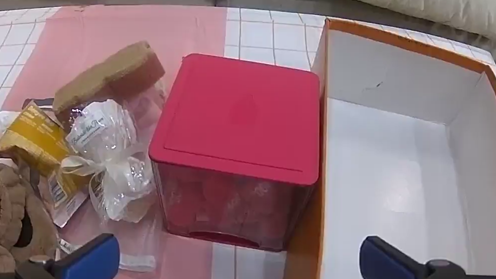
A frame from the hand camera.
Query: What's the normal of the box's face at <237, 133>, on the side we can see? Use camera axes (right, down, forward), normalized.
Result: [0.10, -0.62, -0.78]
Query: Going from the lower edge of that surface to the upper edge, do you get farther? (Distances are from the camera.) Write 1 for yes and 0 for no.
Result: 1
